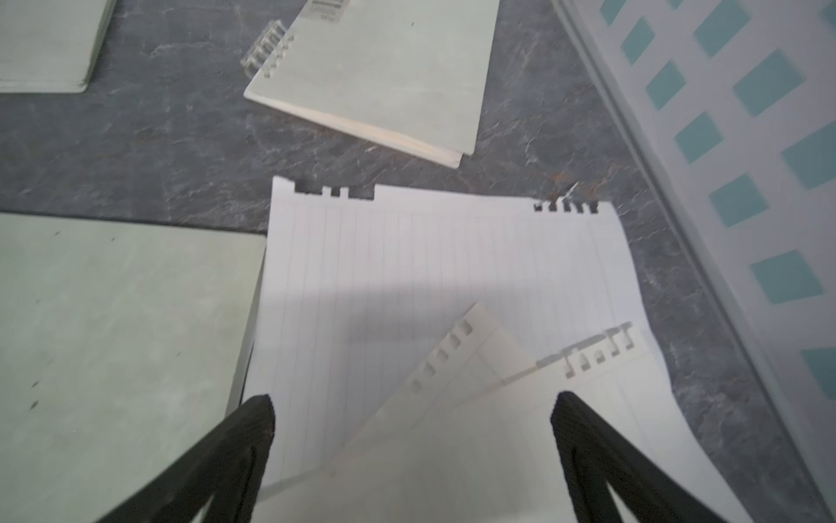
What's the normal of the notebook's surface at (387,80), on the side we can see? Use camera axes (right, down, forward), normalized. x=0.12, y=-0.38, z=-0.92
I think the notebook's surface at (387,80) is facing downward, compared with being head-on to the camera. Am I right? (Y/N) N
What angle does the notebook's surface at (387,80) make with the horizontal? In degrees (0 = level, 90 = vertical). 2°
